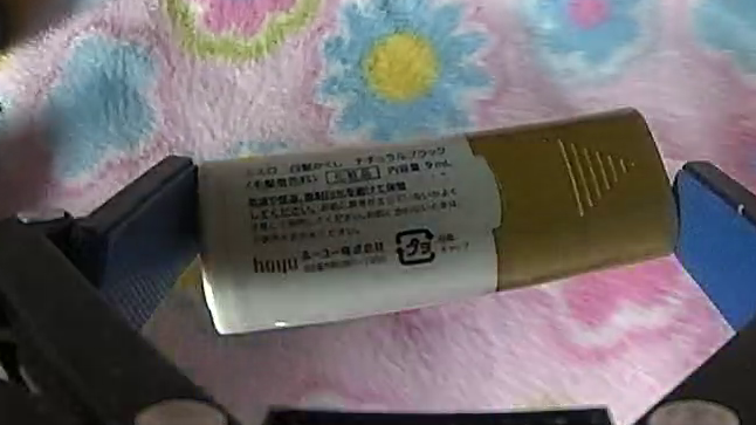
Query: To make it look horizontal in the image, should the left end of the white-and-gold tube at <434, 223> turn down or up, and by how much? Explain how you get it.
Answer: Ends: left <197, 261>; right <668, 173>
Result: Turn it up by 11°
